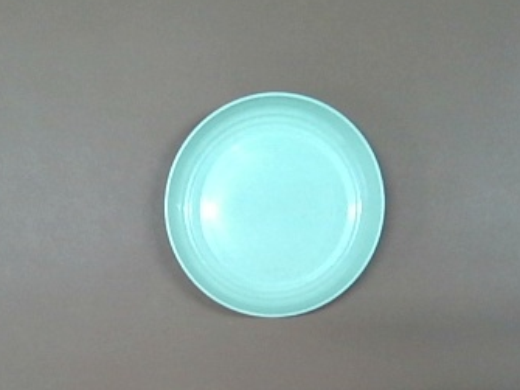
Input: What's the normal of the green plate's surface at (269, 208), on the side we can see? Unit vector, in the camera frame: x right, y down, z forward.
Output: [0.04, -0.10, -0.99]
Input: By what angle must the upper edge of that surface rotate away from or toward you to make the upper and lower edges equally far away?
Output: Turn it toward me by 5 deg.
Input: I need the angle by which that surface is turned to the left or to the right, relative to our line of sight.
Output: To the right by 3 deg.
